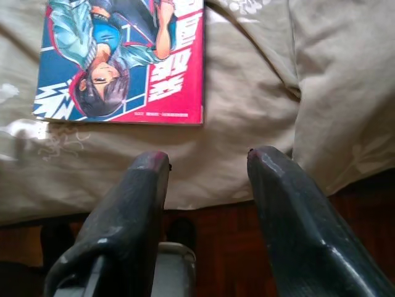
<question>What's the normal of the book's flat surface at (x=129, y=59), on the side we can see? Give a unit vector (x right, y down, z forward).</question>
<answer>x=0.02, y=-0.12, z=-0.99</answer>
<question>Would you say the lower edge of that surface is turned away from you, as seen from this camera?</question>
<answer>no</answer>
